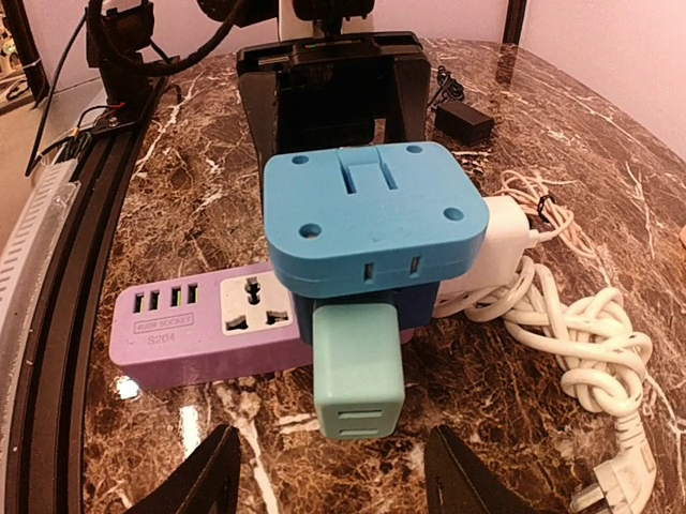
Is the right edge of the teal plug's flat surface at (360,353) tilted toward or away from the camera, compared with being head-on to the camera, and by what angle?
away by 3 degrees
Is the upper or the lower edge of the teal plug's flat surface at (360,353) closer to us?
lower
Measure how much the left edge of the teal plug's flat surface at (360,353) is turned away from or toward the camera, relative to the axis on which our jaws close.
0 degrees
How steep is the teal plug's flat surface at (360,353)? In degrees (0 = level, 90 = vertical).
7 degrees
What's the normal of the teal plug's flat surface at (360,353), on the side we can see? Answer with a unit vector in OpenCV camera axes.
(0.01, -0.57, -0.82)
